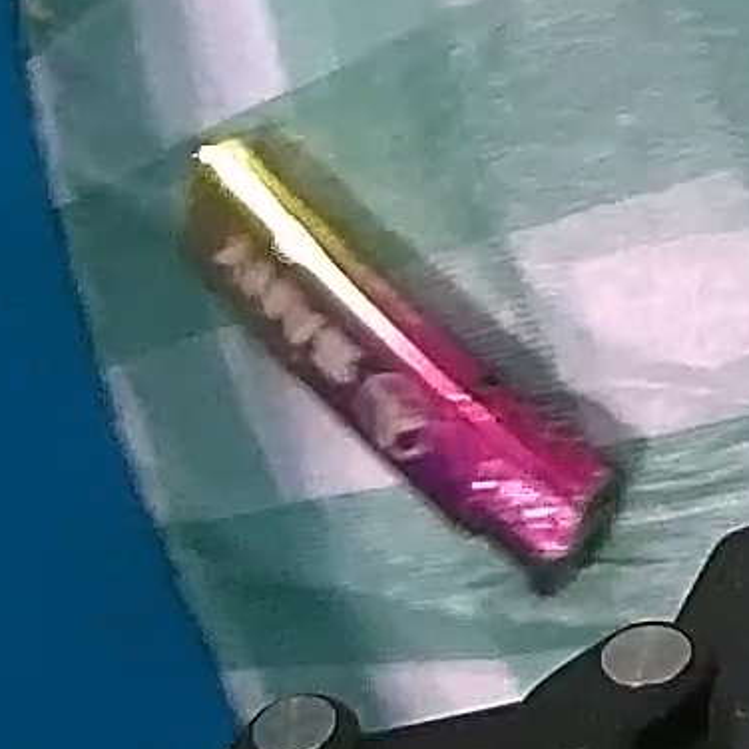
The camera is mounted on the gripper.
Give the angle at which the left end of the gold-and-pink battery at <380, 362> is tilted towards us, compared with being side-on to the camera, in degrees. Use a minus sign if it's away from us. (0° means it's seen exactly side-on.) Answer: -26
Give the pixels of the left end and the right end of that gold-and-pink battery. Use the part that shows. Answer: <191, 160> and <587, 548>
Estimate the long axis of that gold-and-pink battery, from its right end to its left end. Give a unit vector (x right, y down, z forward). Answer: x=-0.67, y=-0.61, z=0.41
